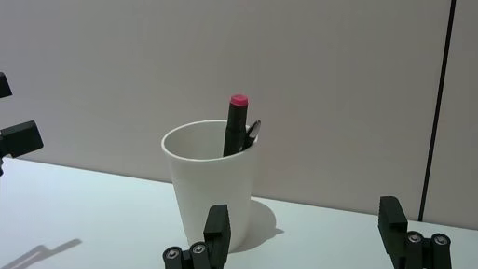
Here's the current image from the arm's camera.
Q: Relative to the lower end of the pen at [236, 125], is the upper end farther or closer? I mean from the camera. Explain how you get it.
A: Ends: upper [240, 94]; lower [232, 157]
Axis, lower to upper (right, down, forward): x=0.11, y=-0.83, z=-0.54
Result: closer
